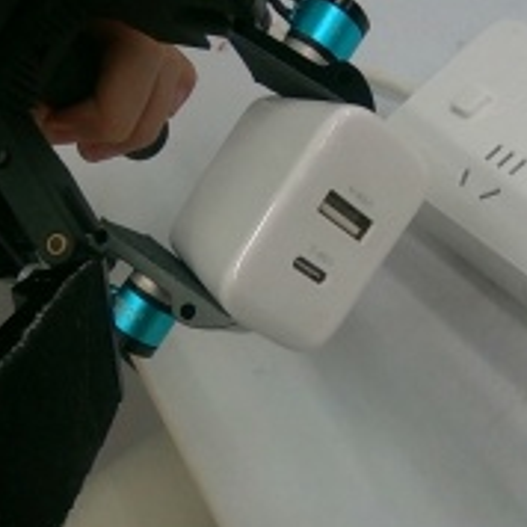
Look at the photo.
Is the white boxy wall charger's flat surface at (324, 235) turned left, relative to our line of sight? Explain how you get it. Normal (right, down, forward): x=0.21, y=0.23, z=-0.95
Result: no
